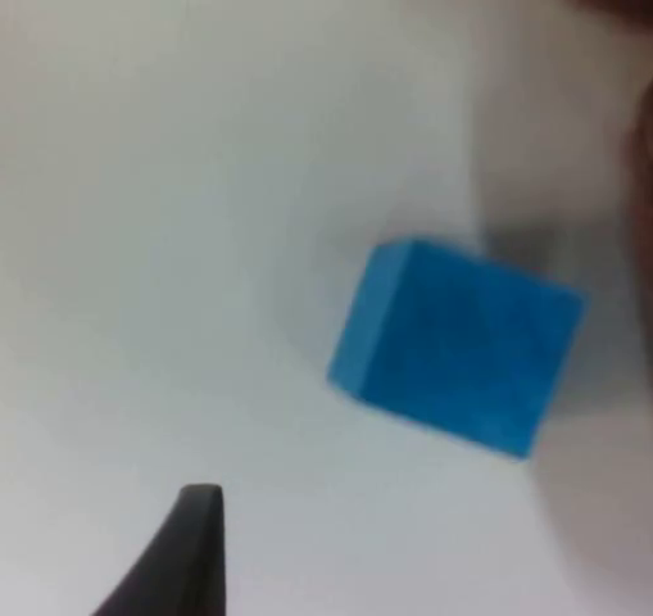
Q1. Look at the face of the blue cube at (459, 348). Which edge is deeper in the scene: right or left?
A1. The right edge.

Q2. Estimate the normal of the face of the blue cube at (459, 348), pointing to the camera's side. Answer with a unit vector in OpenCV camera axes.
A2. x=0.14, y=0.01, z=-0.99

